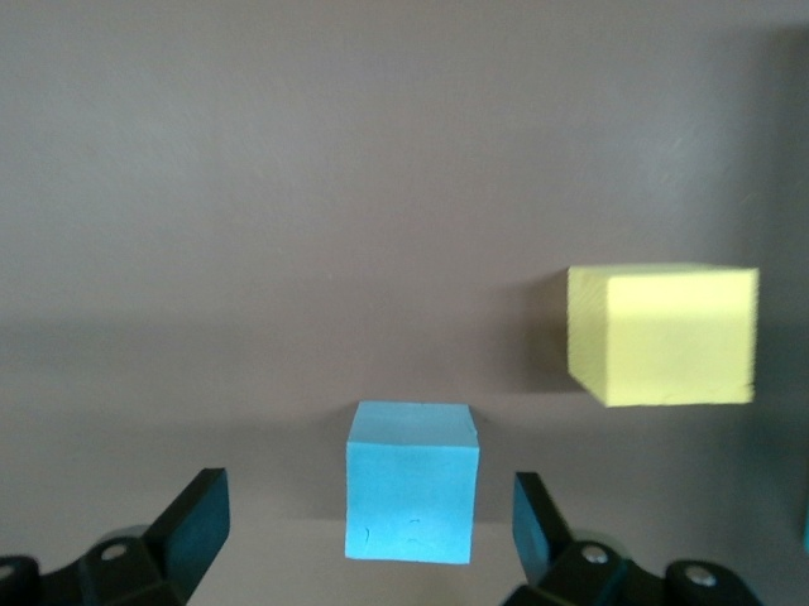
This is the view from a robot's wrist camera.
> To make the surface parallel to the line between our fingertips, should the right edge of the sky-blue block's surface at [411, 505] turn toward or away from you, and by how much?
turn it 2 deg away from me
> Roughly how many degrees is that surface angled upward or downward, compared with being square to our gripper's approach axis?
2 deg downward
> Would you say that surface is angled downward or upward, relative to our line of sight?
downward
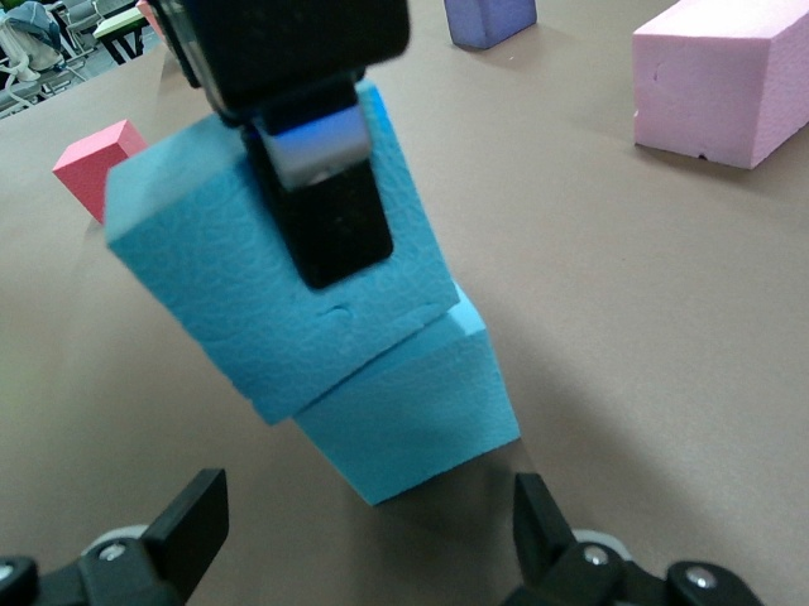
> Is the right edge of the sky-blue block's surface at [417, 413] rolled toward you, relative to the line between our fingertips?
no
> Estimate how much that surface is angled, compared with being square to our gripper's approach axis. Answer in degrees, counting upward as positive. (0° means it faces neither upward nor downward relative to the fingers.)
-31
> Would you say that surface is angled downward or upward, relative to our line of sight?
downward
